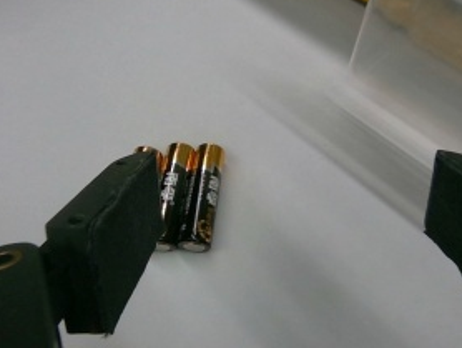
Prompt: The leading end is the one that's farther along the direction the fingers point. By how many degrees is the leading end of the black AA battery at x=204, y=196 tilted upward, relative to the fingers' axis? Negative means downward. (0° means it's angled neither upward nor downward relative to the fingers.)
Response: 37

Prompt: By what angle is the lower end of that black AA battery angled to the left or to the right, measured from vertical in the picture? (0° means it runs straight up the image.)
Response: To the left by 10°

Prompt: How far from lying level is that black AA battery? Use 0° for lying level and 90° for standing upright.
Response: 1°

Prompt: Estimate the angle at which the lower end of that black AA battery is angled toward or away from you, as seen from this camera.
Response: Toward me by 27°

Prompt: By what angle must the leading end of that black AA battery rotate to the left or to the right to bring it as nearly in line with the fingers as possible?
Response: Turn it to the left by 5°

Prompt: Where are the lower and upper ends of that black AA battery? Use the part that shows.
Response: x=194, y=251 and x=213, y=144

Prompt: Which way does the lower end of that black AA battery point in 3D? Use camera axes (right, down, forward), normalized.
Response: (-0.12, 0.85, -0.51)

